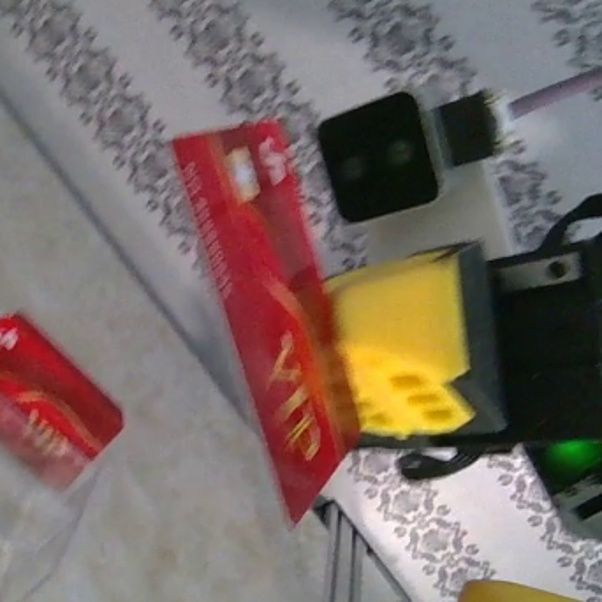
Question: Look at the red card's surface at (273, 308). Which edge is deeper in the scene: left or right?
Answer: right

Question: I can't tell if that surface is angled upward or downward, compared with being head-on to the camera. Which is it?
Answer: up

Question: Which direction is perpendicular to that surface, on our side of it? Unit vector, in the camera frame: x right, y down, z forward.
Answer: x=0.87, y=-0.17, z=-0.46

